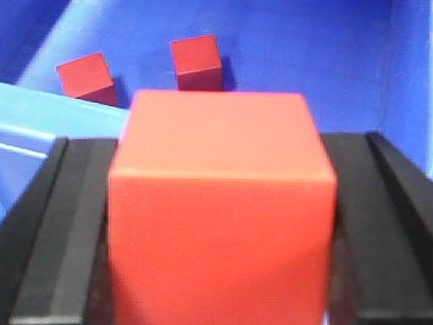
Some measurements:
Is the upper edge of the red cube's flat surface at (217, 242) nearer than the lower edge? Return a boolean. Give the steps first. Normal (right, down, forward): x=0.05, y=0.60, z=-0.80
Result: true
